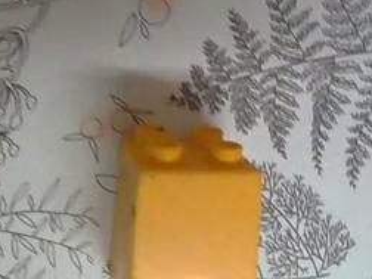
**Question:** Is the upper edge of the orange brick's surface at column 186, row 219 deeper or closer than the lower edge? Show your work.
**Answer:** Normal (right, down, forward): (0.21, 0.31, -0.93)
Result: closer

